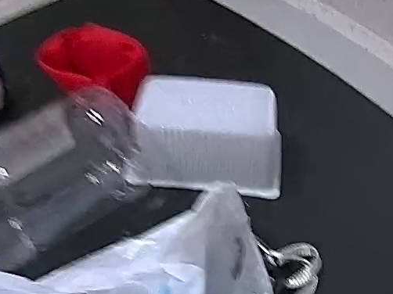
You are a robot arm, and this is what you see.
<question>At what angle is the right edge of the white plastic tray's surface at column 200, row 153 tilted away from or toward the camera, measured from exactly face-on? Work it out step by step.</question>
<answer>Normal (right, down, forward): x=-0.14, y=0.58, z=-0.80
Result: toward the camera by 10°</answer>
